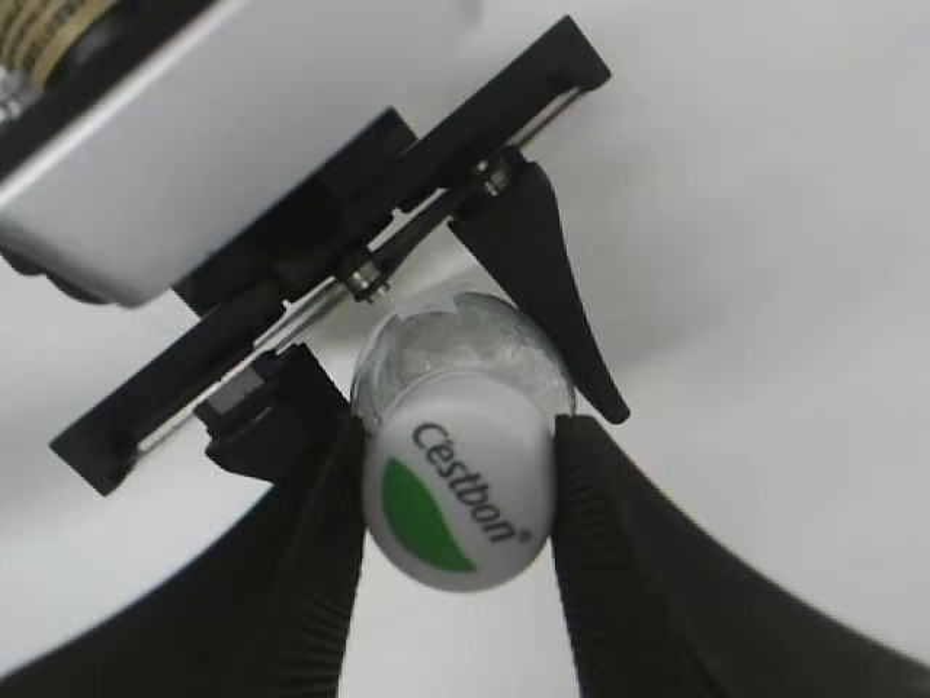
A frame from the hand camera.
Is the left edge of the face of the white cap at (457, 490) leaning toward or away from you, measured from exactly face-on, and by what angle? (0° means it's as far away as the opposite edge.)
Away by 8 degrees
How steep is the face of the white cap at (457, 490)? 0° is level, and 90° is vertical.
11 degrees
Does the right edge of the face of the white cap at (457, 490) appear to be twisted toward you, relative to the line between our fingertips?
Yep
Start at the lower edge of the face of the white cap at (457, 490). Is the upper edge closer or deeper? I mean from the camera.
Closer
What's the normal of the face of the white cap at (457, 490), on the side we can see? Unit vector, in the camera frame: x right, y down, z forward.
(-0.12, 0.19, -0.97)
